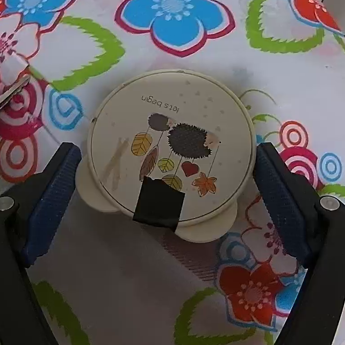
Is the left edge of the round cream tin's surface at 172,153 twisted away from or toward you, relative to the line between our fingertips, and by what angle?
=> 1° away from me
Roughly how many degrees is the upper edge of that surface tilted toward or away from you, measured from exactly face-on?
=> 18° away from me
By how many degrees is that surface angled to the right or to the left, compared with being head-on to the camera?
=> 0°
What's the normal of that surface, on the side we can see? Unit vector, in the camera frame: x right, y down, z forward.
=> (0.00, -0.24, -0.97)
